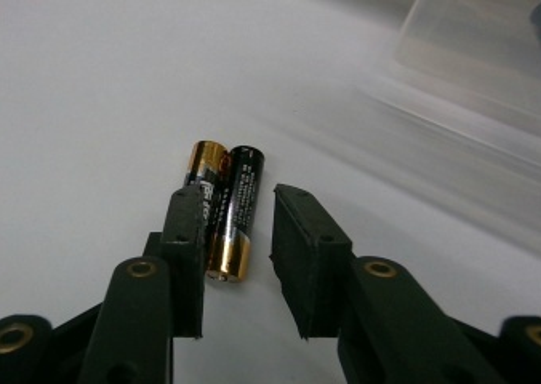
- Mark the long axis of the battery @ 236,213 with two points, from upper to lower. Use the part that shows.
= 251,146 and 220,280
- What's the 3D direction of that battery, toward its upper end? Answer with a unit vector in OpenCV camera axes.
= [0.17, -0.89, 0.43]
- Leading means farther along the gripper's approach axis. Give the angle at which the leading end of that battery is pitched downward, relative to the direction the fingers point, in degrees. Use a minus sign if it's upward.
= -49
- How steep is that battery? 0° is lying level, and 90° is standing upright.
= 0 degrees
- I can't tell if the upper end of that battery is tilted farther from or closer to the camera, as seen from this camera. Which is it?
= farther
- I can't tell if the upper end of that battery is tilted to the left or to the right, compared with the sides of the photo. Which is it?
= right
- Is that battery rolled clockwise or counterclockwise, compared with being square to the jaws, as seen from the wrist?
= CW
